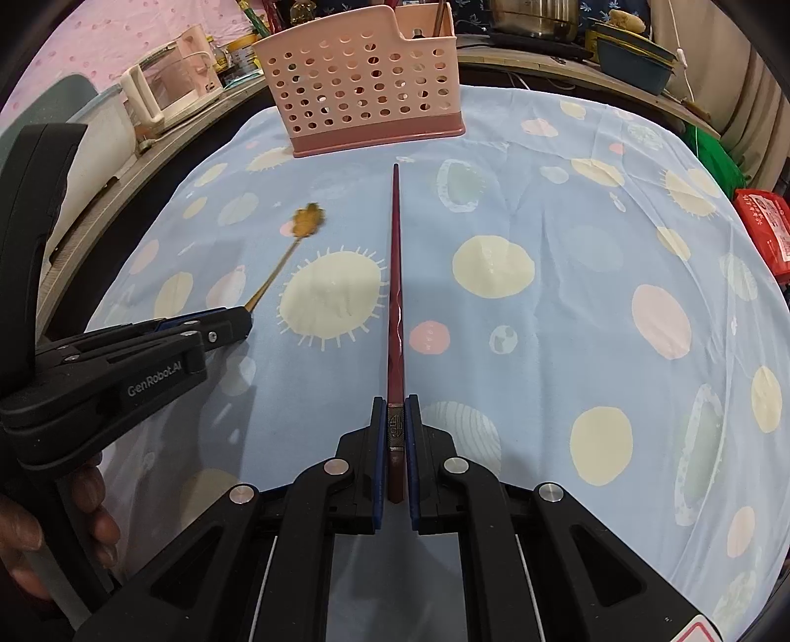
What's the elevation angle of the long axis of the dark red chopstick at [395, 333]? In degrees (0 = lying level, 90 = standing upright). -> 3°.
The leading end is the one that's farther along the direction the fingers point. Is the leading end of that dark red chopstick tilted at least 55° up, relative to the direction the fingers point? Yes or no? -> No.
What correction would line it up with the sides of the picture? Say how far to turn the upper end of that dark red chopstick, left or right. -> 0°.
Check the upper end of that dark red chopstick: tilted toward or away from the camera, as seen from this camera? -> Away.
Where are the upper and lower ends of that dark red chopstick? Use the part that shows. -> [396, 164] and [395, 502]
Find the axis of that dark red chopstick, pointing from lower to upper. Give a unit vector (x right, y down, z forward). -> (0.00, -0.81, 0.58)
